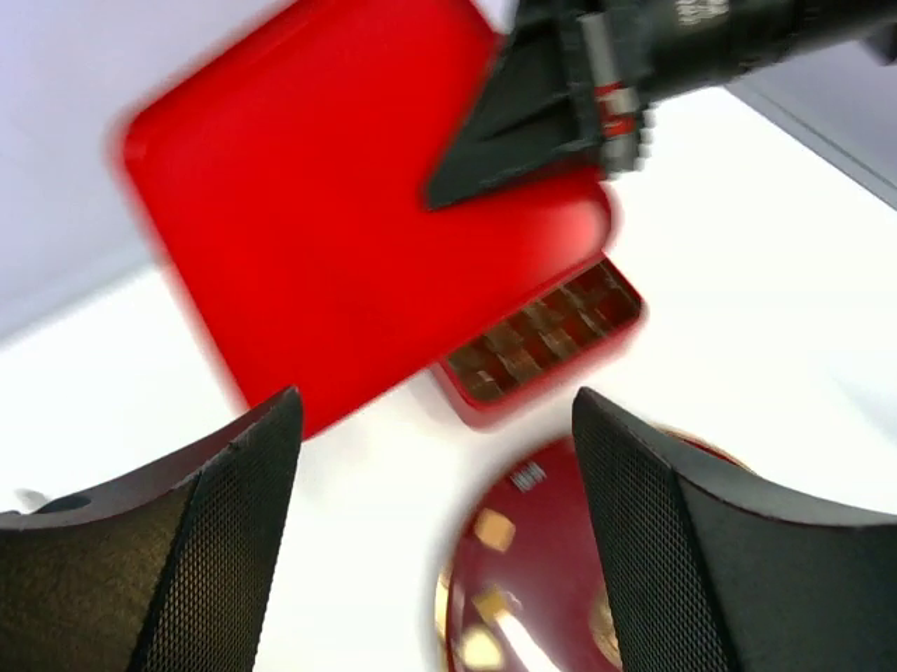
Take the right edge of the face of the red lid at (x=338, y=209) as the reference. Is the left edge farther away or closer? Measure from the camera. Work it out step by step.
Normal (right, down, forward): x=-0.16, y=-0.13, z=-0.98
Result: farther away
